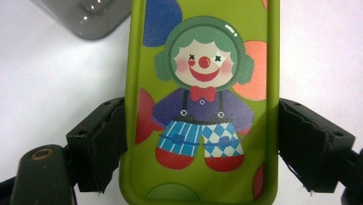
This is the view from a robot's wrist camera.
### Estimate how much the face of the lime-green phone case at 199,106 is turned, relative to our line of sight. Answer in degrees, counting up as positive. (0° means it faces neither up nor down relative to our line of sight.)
2

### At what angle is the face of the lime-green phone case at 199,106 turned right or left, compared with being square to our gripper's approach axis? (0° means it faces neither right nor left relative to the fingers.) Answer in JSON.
{"direction": "left", "degrees": 2}

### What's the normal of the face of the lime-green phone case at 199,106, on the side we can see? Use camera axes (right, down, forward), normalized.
x=-0.03, y=-0.06, z=-1.00

